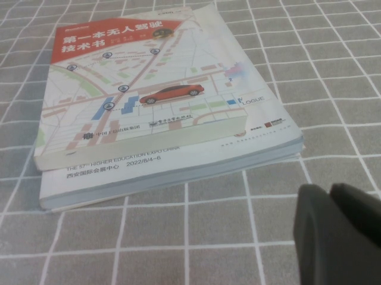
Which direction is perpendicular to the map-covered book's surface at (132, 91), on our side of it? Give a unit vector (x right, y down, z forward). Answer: x=-0.07, y=-0.73, z=-0.68
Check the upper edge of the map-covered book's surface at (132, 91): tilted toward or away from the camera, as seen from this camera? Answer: away
